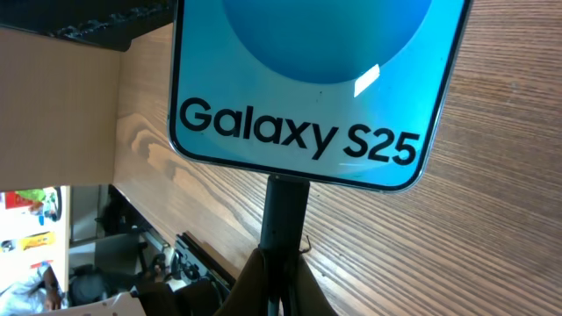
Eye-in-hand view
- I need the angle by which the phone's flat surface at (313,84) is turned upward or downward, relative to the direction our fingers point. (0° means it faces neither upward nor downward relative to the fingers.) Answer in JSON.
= {"direction": "up", "degrees": 11}
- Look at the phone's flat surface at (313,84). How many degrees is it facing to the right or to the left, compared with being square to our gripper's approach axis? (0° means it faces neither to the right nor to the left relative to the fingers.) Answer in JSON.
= {"direction": "left", "degrees": 5}
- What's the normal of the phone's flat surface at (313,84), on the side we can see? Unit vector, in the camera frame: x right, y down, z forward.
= (-0.07, 0.24, -0.97)
